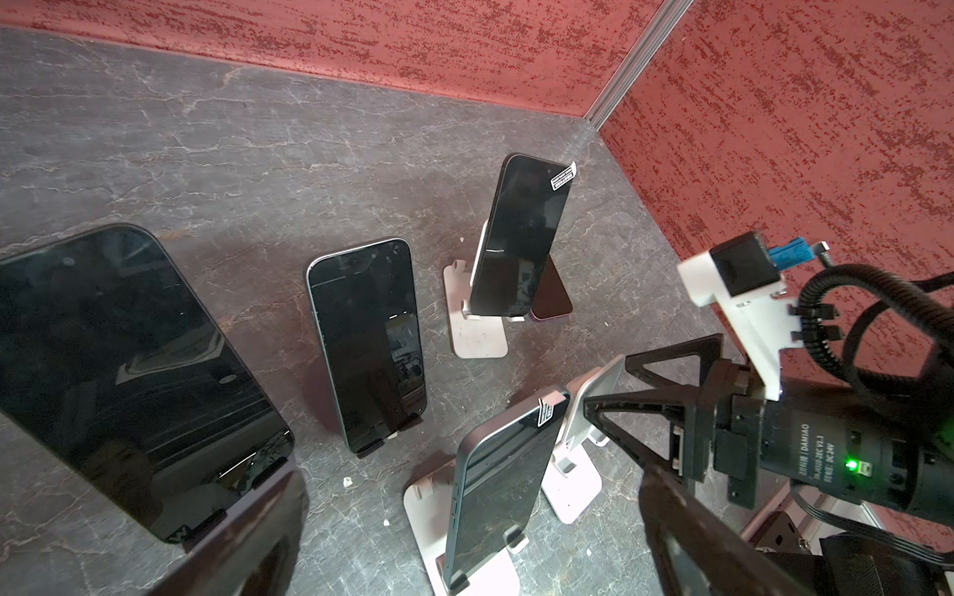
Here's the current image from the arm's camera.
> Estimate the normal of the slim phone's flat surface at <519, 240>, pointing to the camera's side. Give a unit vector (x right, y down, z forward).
x=0.34, y=0.49, z=-0.80
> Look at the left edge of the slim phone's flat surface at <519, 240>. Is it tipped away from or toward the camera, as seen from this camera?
Toward the camera.
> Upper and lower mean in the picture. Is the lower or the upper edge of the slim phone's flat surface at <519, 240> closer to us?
The upper edge.
